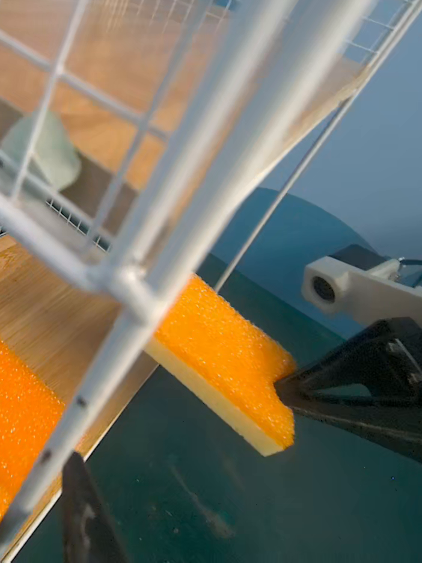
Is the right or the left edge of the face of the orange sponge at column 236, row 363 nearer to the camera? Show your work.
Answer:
Normal (right, down, forward): x=0.56, y=-0.60, z=-0.57
Result: The left edge.
